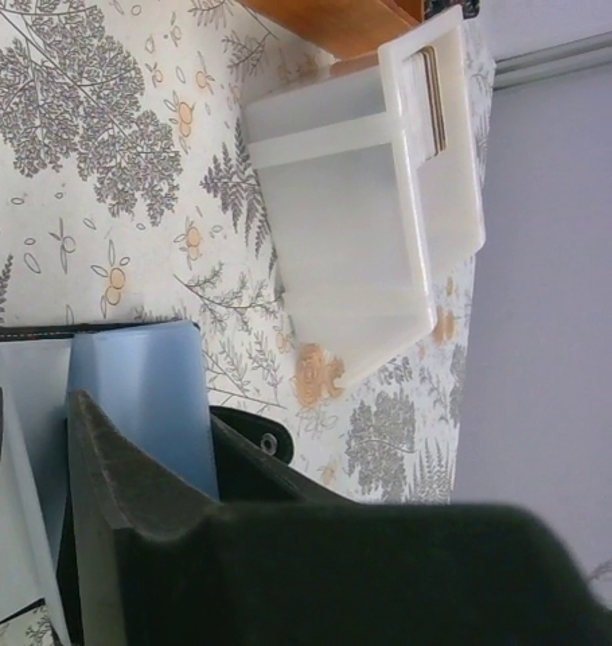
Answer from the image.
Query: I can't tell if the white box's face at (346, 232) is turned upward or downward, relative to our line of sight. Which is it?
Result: down
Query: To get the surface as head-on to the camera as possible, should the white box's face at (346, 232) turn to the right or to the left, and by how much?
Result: turn it right by 29°
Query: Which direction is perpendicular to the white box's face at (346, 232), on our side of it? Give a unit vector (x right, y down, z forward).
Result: (-0.50, 0.45, -0.74)
